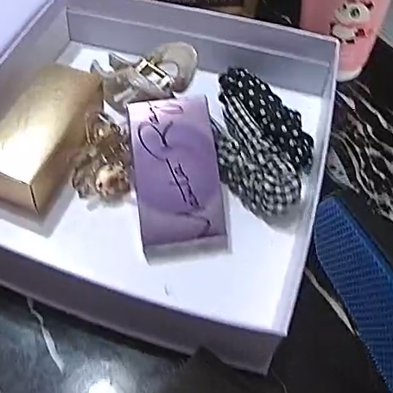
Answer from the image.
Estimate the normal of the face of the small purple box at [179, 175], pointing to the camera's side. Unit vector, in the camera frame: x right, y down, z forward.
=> (0.10, -0.14, -0.99)
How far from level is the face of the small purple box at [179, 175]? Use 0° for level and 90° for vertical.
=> 25°
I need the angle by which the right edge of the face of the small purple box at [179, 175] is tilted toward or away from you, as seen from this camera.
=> 4° away
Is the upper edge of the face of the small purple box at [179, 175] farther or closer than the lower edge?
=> farther
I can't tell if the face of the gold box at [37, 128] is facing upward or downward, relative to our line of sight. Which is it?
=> up
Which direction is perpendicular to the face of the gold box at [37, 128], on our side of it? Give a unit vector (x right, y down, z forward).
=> (0.10, -0.54, -0.84)
